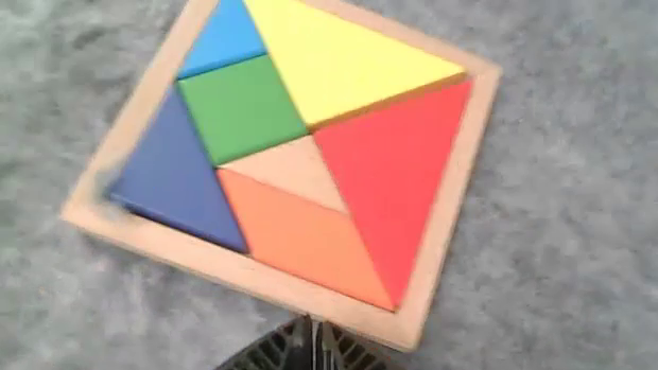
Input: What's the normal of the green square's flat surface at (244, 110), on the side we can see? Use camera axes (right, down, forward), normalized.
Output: (0.08, -0.43, -0.90)
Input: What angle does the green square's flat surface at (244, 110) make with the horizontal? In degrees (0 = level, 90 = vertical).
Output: 3°
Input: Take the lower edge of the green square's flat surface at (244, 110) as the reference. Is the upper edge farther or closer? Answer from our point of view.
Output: Farther
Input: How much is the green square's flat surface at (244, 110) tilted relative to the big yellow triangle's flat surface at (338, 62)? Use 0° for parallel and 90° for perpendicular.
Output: 1°
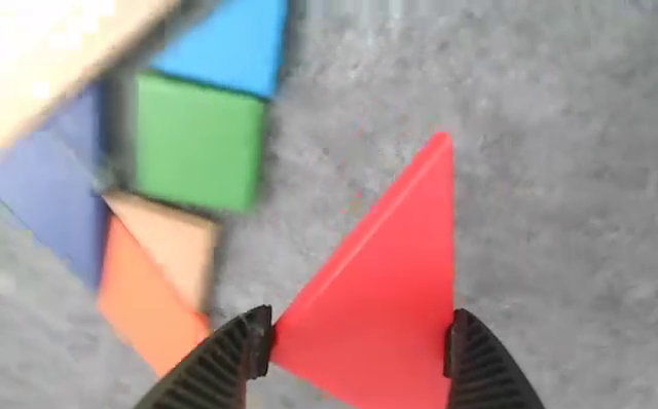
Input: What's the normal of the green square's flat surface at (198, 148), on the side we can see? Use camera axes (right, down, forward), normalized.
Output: (0.04, 0.33, -0.94)
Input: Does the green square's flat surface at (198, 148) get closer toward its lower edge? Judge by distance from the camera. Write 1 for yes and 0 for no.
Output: 0
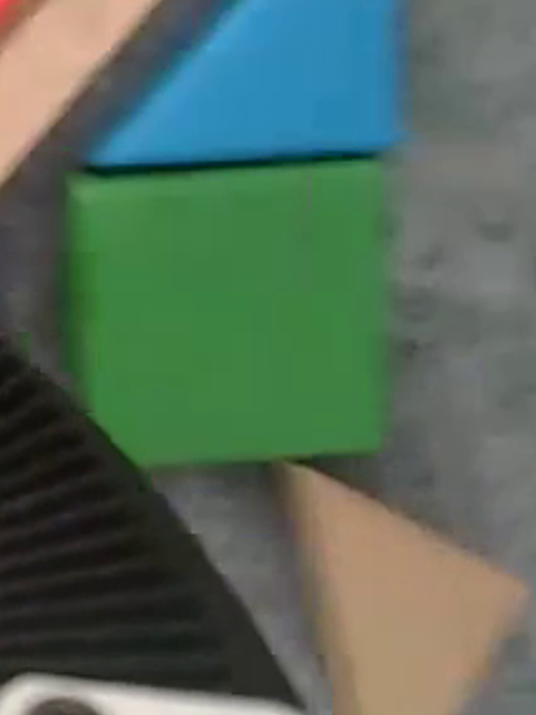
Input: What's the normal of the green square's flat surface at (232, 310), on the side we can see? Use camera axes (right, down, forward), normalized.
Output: (0.39, 0.31, -0.87)
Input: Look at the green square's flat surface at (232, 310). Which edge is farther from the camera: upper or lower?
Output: Lower
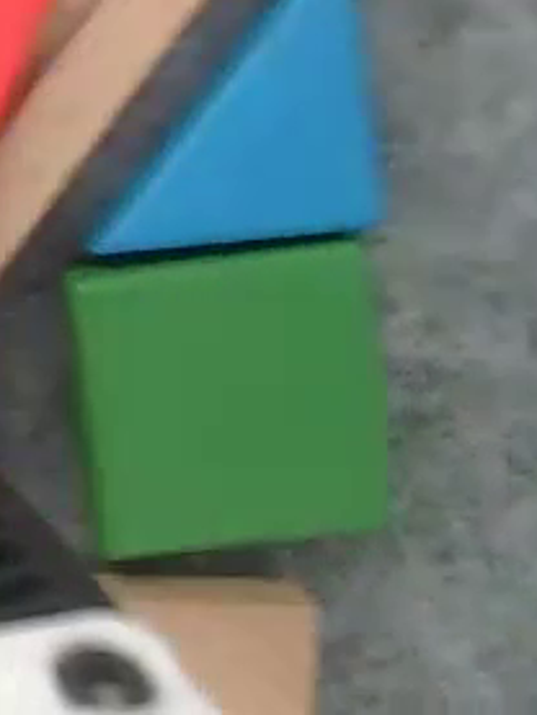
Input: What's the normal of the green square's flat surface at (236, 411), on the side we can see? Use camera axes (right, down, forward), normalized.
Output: (0.40, 0.24, -0.89)
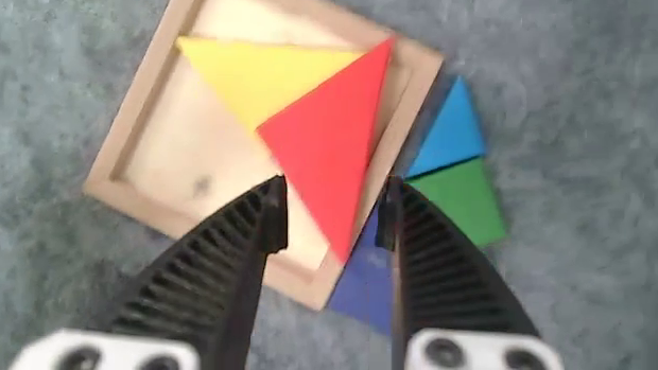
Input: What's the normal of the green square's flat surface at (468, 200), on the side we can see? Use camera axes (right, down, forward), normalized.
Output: (-0.08, 0.14, -0.99)
